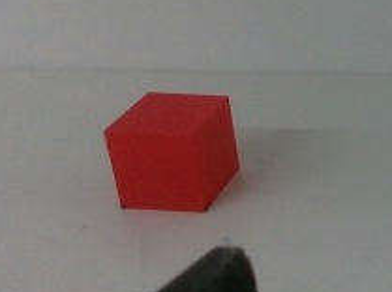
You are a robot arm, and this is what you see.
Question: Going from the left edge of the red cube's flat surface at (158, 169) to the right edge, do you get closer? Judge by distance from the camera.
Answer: yes

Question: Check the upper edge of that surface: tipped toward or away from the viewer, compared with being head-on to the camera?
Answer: toward

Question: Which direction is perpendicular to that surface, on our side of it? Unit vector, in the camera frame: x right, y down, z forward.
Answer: [-0.45, 0.40, -0.79]

